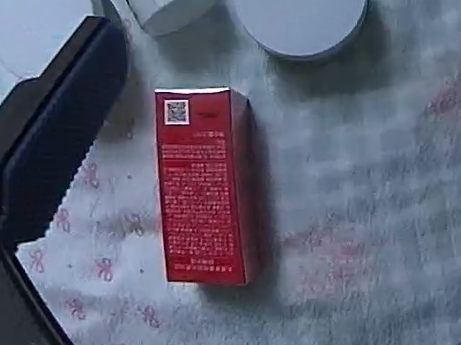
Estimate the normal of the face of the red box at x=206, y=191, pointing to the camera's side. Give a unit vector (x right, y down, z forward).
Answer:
(-0.24, 0.05, -0.97)
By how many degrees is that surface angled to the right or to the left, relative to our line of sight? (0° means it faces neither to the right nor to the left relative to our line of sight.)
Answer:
to the left by 17°
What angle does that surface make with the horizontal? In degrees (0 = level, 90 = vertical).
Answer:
5°
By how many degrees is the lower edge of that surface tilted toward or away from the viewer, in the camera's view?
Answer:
away from the viewer by 5°
